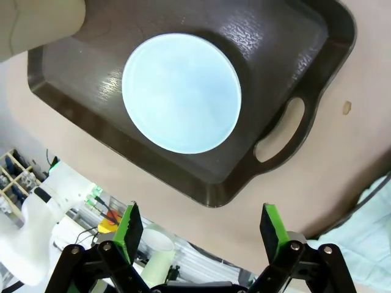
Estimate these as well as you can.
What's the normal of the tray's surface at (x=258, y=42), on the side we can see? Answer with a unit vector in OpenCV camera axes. x=-0.32, y=0.50, z=-0.80
